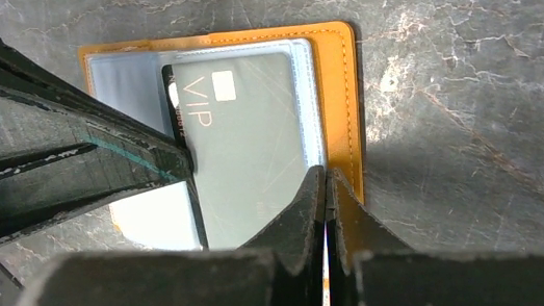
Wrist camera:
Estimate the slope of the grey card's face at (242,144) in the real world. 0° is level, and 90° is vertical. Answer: 10°.
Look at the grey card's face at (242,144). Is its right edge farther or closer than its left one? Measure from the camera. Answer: Closer.
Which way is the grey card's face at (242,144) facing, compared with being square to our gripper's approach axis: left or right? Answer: Left.
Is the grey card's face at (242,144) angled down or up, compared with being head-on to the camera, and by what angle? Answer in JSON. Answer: {"direction": "down", "degrees": 18}
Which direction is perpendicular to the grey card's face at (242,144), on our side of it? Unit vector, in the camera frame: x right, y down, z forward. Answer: [-0.46, 0.28, -0.84]
